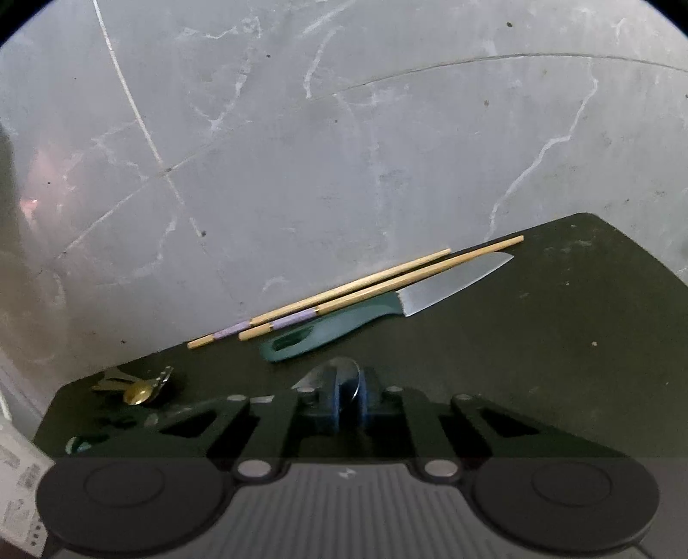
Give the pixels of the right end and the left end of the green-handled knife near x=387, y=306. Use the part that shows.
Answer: x=512, y=256 and x=260, y=354
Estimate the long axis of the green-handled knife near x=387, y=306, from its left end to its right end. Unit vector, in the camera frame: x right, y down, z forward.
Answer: (0.93, -0.36, 0.01)
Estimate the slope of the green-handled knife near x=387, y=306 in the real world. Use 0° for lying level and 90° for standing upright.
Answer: 2°
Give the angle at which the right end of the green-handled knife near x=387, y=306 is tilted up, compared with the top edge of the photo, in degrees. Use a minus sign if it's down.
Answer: 21
